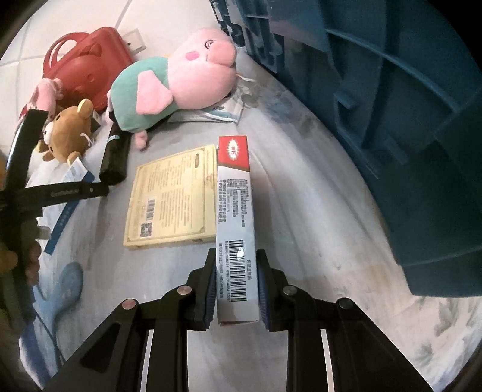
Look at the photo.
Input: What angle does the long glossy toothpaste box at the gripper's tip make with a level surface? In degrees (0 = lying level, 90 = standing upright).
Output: 3 degrees
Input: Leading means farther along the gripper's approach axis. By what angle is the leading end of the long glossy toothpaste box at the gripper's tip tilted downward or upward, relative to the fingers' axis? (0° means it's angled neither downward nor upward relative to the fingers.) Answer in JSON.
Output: {"direction": "up", "degrees": 53}
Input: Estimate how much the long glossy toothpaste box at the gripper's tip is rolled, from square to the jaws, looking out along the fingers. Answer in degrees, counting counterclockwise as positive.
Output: 2
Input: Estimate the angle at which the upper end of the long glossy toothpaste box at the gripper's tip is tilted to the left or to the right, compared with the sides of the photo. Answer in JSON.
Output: {"direction": "left", "degrees": 1}
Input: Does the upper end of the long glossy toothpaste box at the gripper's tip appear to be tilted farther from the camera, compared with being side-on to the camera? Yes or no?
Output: yes
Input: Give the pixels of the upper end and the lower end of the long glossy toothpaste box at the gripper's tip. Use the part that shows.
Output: (233,135) and (237,324)
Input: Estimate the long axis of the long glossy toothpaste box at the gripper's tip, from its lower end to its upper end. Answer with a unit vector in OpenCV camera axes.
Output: (-0.03, -0.90, 0.43)
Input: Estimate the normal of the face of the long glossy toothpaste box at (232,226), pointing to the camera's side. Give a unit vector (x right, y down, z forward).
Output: (-0.03, -0.42, -0.91)
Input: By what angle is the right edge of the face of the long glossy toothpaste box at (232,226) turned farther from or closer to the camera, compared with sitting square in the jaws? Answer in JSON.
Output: {"direction": "closer", "degrees": 3}
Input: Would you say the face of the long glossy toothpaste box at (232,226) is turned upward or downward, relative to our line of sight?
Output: up
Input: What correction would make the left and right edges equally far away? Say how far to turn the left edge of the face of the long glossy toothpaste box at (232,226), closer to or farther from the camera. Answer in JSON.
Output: {"turn": "closer", "degrees": 4}
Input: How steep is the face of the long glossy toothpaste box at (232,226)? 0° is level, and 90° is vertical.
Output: 9 degrees
